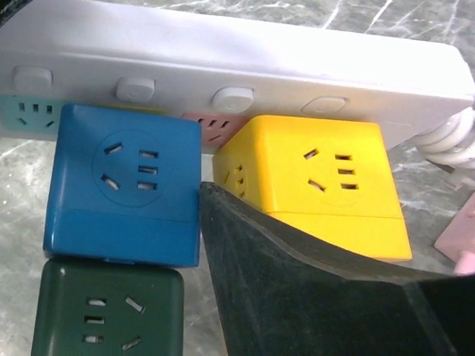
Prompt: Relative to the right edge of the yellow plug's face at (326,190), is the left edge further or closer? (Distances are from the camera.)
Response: Closer

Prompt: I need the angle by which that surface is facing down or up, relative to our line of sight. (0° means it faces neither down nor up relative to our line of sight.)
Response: Up by 20 deg

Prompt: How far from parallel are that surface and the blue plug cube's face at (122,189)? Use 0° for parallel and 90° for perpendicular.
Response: 4 deg

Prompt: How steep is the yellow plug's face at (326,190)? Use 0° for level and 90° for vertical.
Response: 10 deg

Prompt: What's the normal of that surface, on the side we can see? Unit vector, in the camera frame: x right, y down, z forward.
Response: (0.38, -0.31, -0.87)

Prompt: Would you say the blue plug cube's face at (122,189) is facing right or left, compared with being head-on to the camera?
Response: Right

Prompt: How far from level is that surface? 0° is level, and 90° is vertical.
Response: 13 deg

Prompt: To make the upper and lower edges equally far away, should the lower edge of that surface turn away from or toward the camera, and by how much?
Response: Turn it away from the camera by 13 deg

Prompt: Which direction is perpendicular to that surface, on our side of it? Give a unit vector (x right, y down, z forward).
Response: (0.42, -0.26, -0.87)

